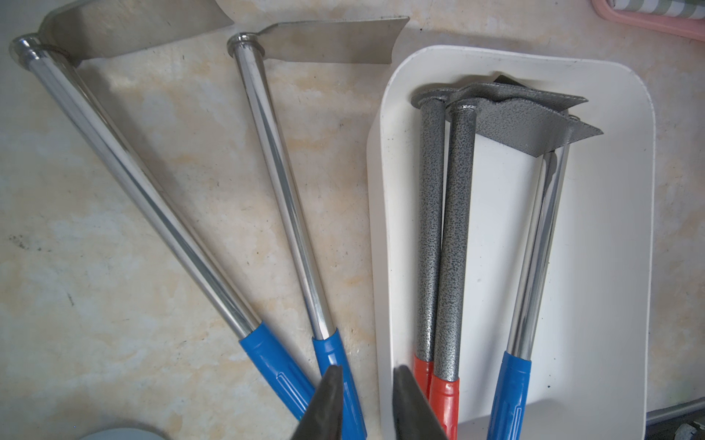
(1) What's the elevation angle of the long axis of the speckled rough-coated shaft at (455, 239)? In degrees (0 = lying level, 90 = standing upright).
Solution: 2 degrees
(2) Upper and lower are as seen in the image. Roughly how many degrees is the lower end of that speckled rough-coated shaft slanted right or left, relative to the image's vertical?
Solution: Left by 4 degrees
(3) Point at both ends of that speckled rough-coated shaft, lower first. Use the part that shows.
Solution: (445, 380) and (464, 99)
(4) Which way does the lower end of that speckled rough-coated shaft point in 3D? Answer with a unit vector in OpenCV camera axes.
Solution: x=-0.07, y=1.00, z=-0.02
